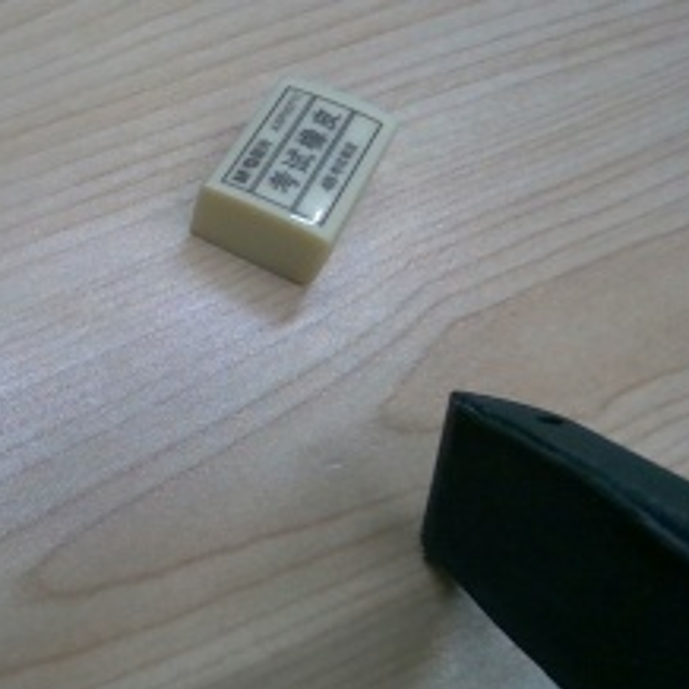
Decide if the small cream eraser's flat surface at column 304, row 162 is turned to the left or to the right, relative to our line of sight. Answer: To the right.
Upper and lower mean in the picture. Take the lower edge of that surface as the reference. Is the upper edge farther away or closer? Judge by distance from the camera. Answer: Farther away.
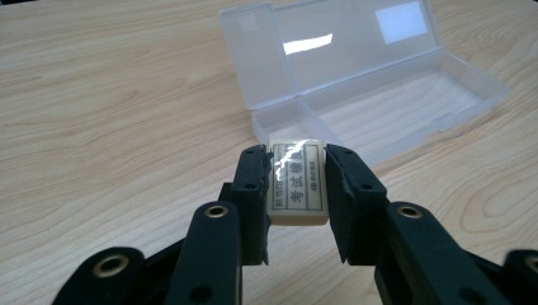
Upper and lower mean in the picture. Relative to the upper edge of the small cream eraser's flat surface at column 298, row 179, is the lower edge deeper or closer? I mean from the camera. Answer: Closer.
